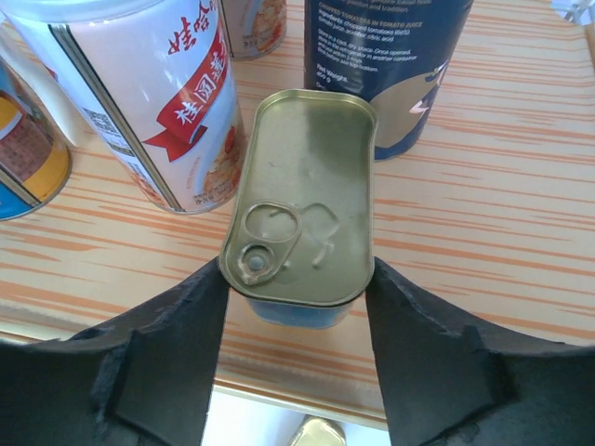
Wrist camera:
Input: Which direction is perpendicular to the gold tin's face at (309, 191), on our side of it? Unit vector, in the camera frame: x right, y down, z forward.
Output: (0.06, -0.47, -0.88)
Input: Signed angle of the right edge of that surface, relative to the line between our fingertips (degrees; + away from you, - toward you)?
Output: 3
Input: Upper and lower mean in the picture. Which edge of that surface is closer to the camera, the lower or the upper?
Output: Lower.
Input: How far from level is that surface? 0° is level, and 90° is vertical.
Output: 5°.
